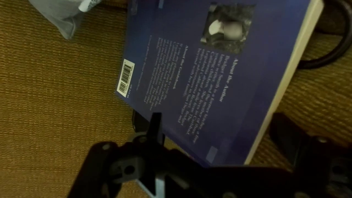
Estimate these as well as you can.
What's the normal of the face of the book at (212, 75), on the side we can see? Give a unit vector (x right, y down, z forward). [-0.71, -0.07, -0.70]
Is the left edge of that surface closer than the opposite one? no
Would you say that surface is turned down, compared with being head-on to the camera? no
